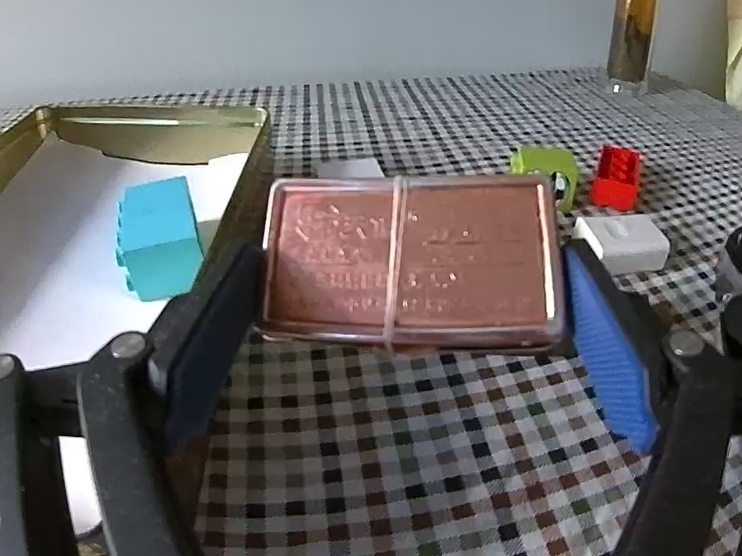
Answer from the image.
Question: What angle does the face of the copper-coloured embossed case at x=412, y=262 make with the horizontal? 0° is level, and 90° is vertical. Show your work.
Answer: Normal (right, down, forward): (-0.19, -0.25, -0.95)
Up: (0.00, -0.76, -0.65)
Result: 36°

